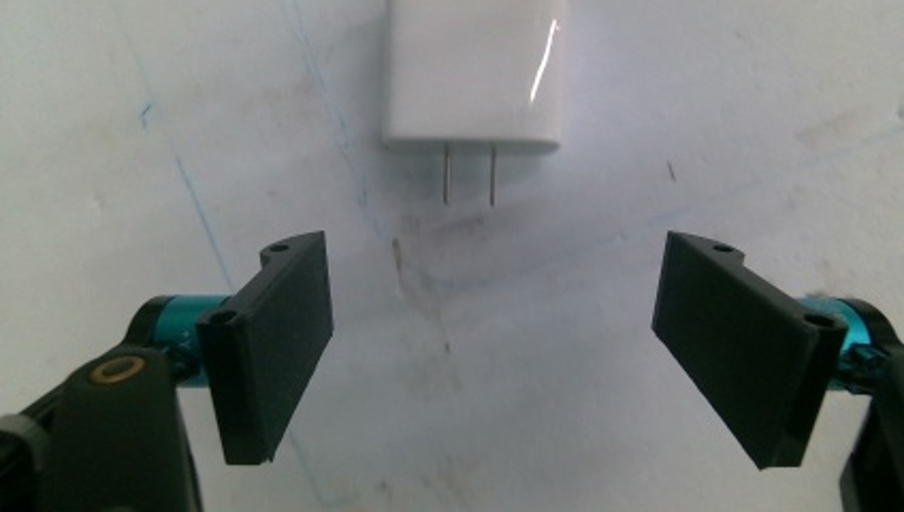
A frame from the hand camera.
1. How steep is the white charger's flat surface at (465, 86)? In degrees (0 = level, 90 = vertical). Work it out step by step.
Normal (right, down, forward): x=-0.08, y=0.14, z=-0.99
Up: x=-0.09, y=0.07, z=-0.99
Result: 4 deg
